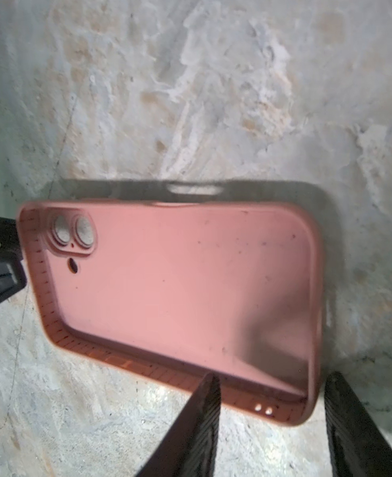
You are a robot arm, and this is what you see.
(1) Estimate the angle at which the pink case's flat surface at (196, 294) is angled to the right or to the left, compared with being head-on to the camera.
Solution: 39 degrees to the left
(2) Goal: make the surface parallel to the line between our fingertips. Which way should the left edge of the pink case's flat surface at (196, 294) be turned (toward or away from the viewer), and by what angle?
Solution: turn it 22 degrees toward the viewer
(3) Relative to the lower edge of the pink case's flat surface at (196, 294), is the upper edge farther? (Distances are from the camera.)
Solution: no
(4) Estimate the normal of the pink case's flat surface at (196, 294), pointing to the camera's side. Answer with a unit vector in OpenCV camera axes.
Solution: x=-0.60, y=0.21, z=-0.77
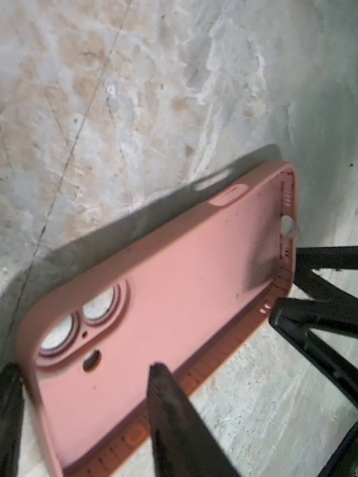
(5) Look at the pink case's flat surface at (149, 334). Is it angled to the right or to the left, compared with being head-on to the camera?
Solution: to the right
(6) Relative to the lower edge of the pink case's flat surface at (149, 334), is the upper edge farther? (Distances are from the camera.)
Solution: no
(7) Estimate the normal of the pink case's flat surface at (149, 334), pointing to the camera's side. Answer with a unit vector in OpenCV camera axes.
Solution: x=0.76, y=0.29, z=-0.58
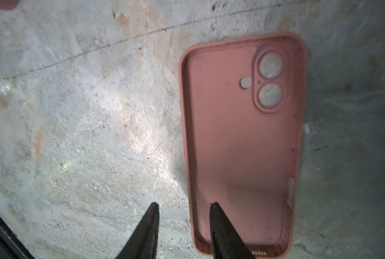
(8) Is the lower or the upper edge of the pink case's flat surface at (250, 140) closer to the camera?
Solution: the upper edge
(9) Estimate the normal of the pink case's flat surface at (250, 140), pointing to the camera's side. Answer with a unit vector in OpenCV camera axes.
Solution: x=-0.06, y=0.23, z=-0.97
